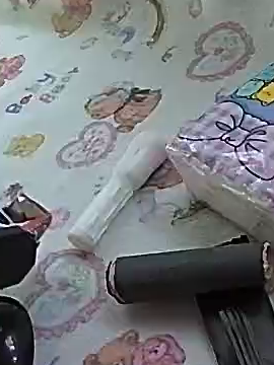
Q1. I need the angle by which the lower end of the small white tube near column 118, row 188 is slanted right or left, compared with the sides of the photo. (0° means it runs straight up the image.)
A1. 37° left

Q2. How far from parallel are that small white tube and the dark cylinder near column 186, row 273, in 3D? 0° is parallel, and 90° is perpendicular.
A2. 59°

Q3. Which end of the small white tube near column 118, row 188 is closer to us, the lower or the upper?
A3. the lower end

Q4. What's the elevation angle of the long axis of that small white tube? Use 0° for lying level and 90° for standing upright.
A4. 2°

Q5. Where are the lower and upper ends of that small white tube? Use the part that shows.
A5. column 75, row 247 and column 163, row 131

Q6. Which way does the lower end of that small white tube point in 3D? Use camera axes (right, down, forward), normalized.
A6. [-0.54, 0.72, -0.44]

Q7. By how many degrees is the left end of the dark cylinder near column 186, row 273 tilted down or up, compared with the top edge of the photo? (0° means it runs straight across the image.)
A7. 8° down

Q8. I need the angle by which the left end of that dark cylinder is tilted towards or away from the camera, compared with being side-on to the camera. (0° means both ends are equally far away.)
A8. 12° away from the camera

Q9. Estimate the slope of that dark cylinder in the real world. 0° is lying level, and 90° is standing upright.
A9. 2°

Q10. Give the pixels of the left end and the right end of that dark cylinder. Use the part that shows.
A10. column 106, row 284 and column 267, row 262

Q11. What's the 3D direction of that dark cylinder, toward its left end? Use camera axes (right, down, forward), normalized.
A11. [-0.95, 0.15, 0.26]

